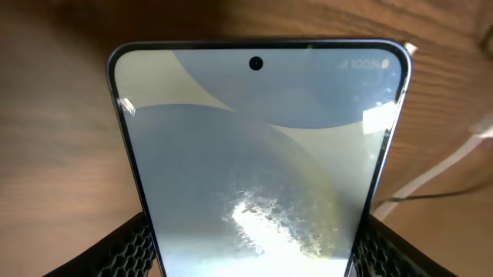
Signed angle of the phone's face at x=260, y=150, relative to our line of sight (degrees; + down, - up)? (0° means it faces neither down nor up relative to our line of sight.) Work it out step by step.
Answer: Normal (right, down, forward): (-0.04, 0.43, -0.90)
Result: 28
